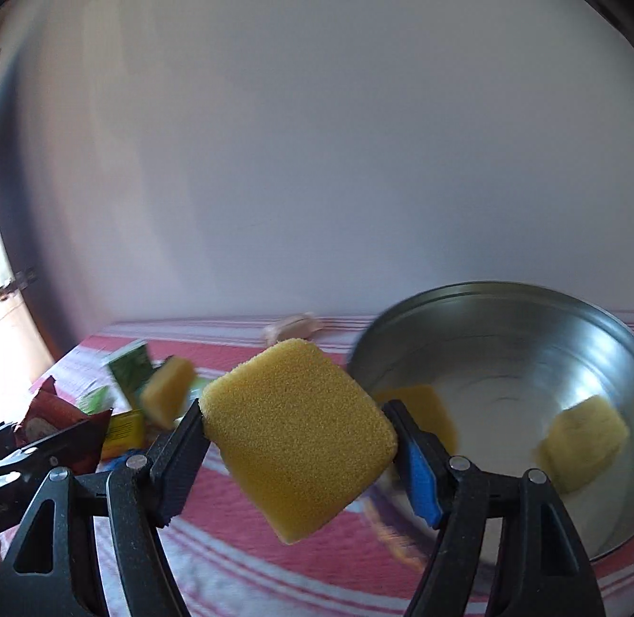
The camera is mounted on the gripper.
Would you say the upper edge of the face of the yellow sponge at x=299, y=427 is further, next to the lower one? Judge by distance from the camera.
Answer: yes
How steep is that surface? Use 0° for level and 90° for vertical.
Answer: 31 deg
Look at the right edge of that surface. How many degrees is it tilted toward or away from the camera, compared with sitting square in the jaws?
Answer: 2 deg toward the camera
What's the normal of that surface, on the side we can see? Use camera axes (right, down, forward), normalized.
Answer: x=0.02, y=-0.57, z=-0.82
